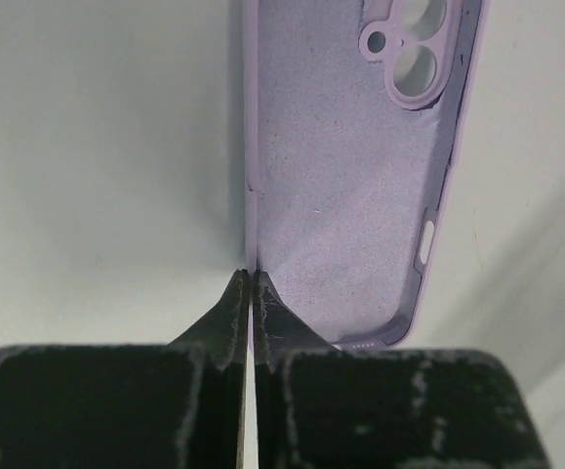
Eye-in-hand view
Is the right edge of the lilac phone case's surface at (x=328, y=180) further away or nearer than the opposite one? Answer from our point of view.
Further away.
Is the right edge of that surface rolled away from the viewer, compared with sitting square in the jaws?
Yes.
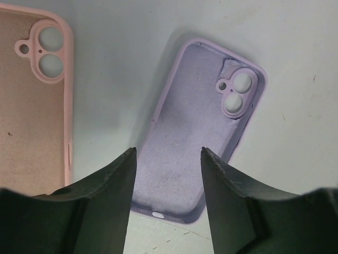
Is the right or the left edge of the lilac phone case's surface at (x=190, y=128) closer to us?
The left edge.
